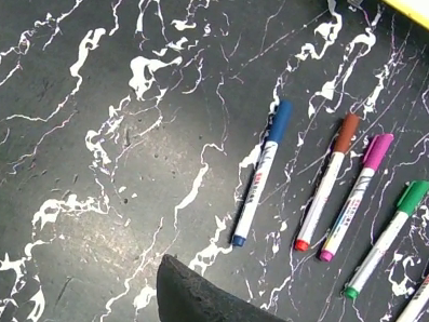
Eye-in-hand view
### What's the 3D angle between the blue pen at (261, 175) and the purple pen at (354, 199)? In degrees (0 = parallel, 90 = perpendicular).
9°

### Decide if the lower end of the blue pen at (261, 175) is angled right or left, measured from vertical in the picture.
left

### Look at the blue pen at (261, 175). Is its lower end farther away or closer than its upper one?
closer

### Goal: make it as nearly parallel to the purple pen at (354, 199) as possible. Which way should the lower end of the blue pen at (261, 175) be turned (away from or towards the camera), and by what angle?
turn it towards the camera by 5°

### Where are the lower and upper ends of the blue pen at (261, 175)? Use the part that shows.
(236, 246) and (287, 100)

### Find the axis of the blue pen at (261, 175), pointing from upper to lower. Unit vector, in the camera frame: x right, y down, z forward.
(-0.31, 0.88, -0.37)

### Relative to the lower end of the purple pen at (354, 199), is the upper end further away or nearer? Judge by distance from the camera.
further away

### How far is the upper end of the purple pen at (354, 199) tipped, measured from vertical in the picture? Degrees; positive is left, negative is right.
-25

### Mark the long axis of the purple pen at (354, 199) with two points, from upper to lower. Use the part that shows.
(385, 132) and (325, 261)

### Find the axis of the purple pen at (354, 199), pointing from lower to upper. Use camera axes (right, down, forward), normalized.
(0.42, -0.80, 0.43)

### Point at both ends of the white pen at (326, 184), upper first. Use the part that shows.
(355, 113) and (298, 250)

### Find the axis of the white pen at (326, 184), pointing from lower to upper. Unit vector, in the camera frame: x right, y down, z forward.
(0.37, -0.84, 0.39)

